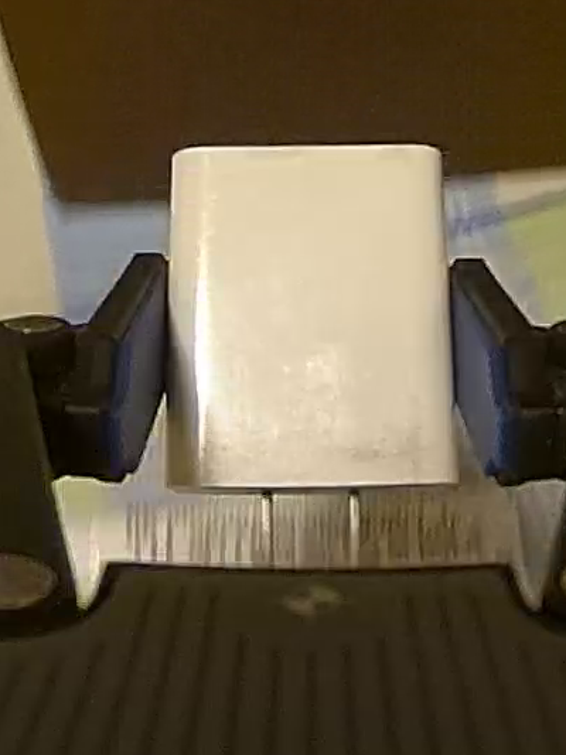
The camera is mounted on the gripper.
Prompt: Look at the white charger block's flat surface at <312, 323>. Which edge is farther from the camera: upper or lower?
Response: Upper.

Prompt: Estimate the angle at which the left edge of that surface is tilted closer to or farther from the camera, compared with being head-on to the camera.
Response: 0°.

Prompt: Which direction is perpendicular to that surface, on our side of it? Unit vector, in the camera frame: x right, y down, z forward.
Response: (-0.03, -0.17, -0.99)

